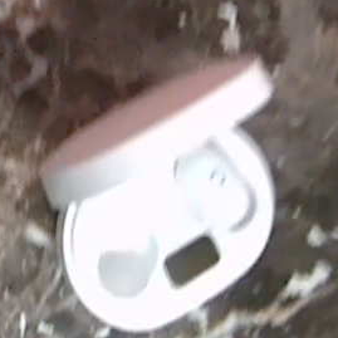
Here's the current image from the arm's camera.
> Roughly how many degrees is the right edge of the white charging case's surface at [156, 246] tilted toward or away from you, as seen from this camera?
away from me by 20 degrees
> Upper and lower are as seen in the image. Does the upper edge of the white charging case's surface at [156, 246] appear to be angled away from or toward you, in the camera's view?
toward me
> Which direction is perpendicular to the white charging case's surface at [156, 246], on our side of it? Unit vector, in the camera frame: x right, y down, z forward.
x=0.36, y=0.09, z=-0.93
